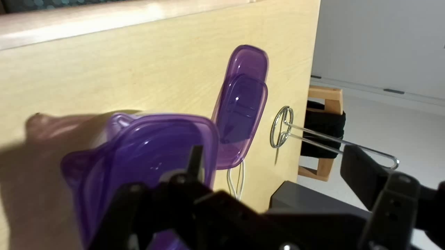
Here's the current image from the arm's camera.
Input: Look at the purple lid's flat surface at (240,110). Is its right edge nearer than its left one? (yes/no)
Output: no
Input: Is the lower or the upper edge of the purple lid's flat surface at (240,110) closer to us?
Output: upper
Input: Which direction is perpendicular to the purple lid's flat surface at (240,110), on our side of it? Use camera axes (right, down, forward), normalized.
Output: [0.67, 0.38, -0.63]
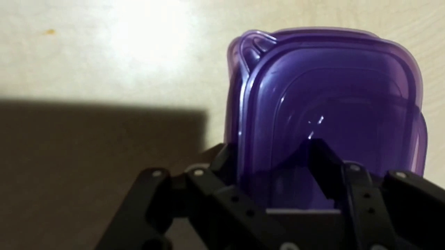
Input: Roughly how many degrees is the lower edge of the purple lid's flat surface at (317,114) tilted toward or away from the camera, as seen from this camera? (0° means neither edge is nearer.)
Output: away by 7°
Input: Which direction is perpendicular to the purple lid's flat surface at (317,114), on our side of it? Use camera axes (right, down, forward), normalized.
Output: [0.18, 0.14, -0.97]
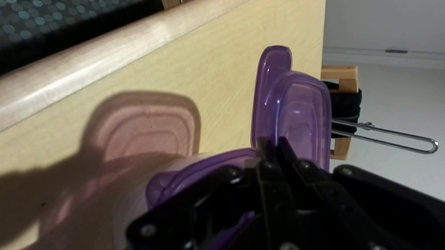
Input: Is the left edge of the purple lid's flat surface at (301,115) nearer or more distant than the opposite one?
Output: nearer
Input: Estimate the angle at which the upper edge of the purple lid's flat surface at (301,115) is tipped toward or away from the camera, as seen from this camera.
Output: toward by 7°
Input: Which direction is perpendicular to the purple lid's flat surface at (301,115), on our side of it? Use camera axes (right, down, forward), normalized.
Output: [0.31, 0.14, -0.94]
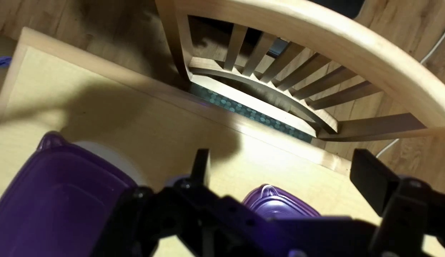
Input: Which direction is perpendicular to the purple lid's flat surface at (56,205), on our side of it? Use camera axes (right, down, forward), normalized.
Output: [0.09, 0.03, -1.00]
